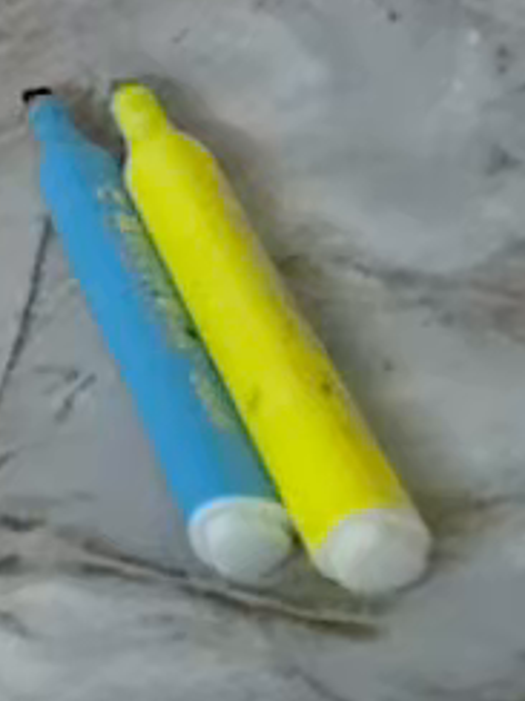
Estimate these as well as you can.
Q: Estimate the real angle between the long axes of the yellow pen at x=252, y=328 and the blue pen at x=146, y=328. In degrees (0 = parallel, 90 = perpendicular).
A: 1°
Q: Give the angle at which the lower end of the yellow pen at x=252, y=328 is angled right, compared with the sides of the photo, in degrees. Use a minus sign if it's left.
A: 29
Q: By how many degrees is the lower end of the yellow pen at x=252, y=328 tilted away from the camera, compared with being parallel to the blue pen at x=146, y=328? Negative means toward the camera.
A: 0
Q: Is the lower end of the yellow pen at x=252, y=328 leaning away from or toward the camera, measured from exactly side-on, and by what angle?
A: Toward by 44°
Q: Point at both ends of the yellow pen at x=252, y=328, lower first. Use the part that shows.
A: x=394, y=591 and x=120, y=86
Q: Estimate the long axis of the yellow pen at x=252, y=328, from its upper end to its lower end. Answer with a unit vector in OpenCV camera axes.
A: (0.30, 0.66, -0.69)
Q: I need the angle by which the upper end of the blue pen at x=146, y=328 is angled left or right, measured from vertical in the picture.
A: Left by 24°
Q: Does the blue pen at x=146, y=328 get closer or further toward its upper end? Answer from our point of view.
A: Further
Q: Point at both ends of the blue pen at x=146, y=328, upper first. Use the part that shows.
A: x=40, y=92 and x=259, y=581
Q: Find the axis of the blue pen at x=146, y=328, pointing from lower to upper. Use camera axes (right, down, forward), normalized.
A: (-0.28, -0.67, 0.69)
